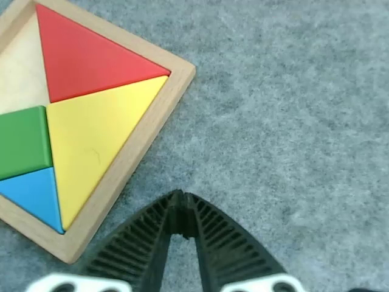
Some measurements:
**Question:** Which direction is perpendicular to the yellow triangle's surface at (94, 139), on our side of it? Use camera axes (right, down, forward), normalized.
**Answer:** (-0.04, -0.26, -0.97)

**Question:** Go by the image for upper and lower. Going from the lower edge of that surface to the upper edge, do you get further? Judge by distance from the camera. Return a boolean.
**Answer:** True

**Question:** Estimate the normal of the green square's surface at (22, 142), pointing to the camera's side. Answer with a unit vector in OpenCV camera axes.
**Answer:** (-0.05, -0.26, -0.97)

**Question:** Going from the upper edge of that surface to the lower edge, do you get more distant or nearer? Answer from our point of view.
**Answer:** Nearer.

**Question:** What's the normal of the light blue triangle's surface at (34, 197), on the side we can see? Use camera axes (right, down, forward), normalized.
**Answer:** (-0.05, -0.24, -0.97)

